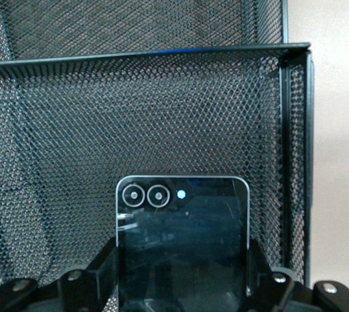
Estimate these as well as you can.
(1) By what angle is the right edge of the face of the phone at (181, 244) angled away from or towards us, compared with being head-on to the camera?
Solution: 4 deg towards
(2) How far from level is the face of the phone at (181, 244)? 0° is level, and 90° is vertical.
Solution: 10 deg
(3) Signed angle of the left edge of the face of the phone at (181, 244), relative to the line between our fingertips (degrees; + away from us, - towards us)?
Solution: -1
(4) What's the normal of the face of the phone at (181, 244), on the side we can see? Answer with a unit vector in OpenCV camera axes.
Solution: x=-0.09, y=0.00, z=-1.00
